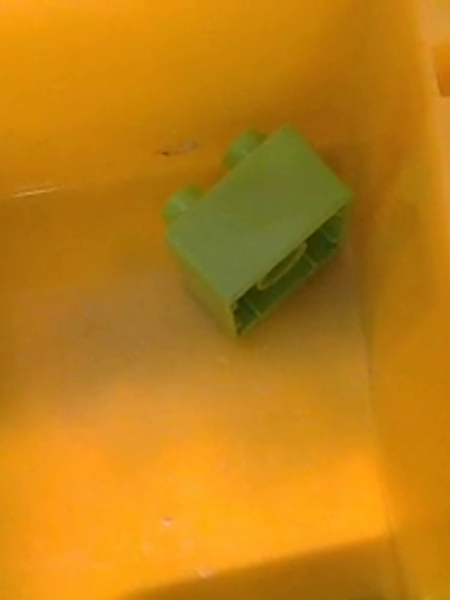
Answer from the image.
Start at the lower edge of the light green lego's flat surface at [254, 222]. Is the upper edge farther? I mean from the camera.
yes

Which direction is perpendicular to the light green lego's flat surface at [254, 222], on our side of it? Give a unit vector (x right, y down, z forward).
[-0.07, -0.24, -0.97]

